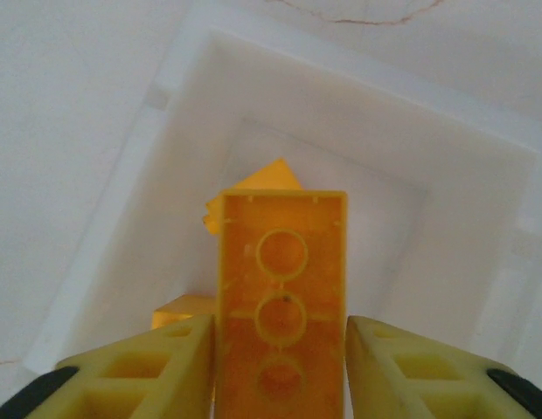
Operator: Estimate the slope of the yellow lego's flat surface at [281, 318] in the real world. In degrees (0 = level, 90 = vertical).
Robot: 4 deg.
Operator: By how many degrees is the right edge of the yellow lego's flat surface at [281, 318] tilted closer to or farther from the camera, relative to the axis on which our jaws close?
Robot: Farther by 2 deg.
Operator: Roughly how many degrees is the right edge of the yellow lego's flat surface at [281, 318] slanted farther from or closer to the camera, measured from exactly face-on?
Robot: Farther by 2 deg.
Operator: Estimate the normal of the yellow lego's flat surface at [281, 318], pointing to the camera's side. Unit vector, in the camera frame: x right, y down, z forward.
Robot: [0.00, -0.06, -1.00]
